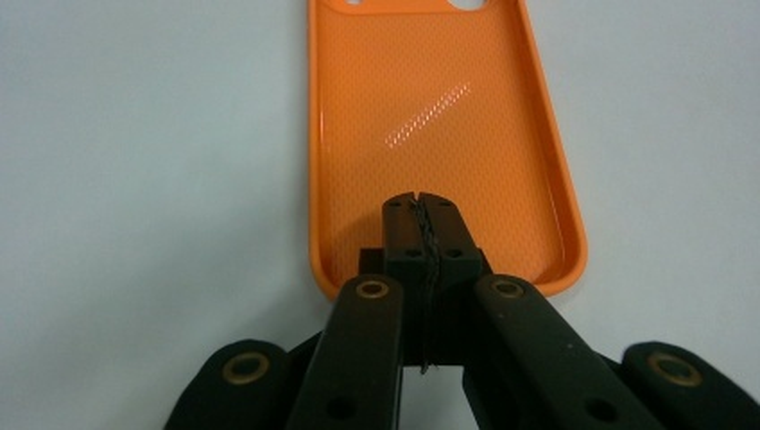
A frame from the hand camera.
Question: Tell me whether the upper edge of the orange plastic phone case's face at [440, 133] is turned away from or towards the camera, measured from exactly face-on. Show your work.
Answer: Normal (right, down, forward): [0.03, -0.35, -0.94]
Result: Away

